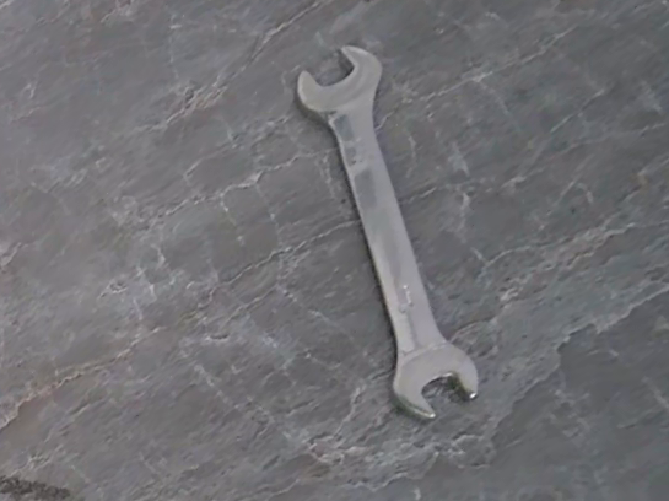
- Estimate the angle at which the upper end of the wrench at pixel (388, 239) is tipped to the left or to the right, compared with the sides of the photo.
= 17° left.
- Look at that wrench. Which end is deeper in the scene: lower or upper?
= Upper.
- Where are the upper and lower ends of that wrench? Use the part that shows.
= (332, 53) and (441, 415)
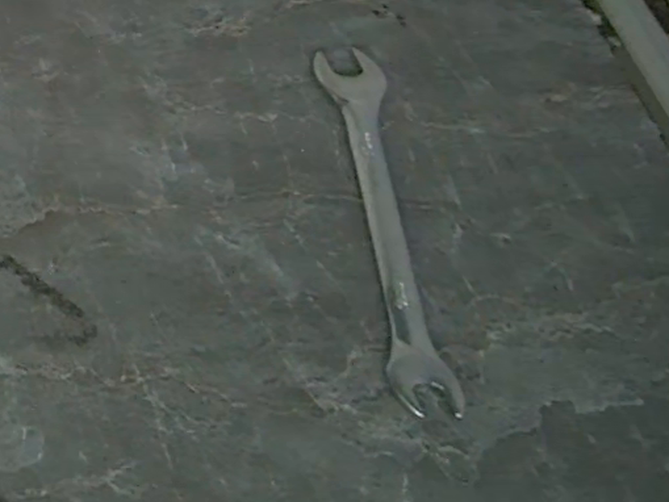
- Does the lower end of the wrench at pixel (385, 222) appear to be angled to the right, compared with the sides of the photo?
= Yes.
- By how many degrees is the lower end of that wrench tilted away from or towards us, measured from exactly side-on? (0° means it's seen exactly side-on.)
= 21° towards.
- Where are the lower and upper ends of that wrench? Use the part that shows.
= (432, 422) and (343, 46)
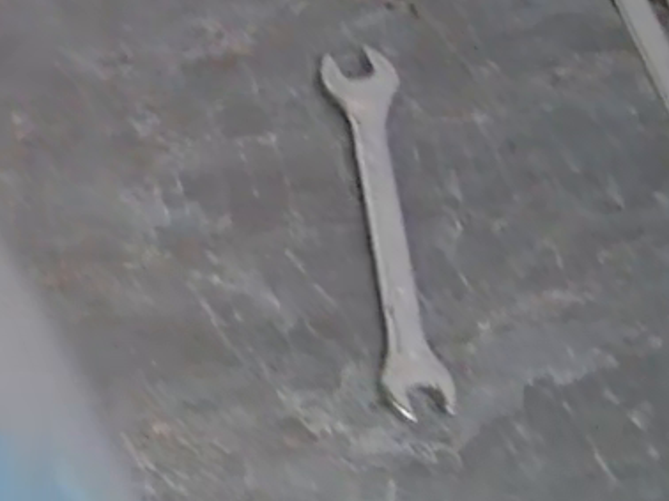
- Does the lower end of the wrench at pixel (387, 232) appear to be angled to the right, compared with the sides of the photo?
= Yes.
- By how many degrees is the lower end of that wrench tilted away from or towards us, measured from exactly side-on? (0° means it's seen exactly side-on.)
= 27° towards.
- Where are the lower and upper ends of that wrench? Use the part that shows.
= (419, 419) and (355, 49)
